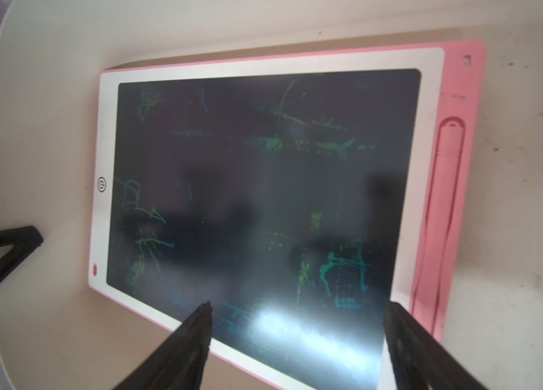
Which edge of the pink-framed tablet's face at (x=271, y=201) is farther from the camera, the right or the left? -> The left edge.
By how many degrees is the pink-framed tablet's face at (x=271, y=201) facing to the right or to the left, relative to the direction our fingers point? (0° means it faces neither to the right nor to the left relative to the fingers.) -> 20 degrees to the left.
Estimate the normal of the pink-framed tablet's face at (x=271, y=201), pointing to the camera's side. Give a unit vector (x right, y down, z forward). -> (-0.43, 0.03, -0.90)
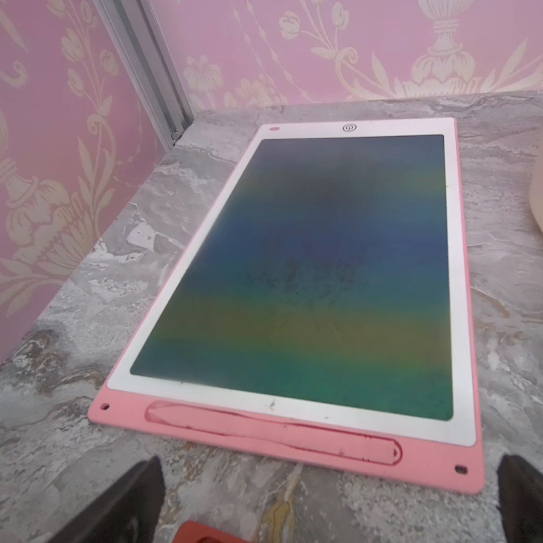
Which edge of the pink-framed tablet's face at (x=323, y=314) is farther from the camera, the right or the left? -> The left edge.
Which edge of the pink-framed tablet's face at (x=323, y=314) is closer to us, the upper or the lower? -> The lower edge.
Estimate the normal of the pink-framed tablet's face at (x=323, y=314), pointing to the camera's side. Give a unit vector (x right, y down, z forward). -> (-0.25, -0.68, -0.69)
